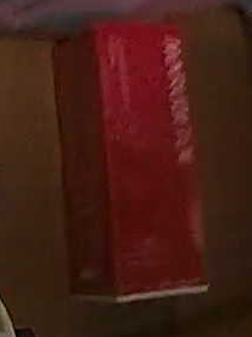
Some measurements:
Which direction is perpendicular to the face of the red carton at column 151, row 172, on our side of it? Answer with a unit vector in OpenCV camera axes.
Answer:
x=0.41, y=-0.13, z=-0.90
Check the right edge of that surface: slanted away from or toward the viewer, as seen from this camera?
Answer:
away
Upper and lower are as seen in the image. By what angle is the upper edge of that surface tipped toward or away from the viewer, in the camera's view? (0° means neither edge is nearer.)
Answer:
away by 8 degrees
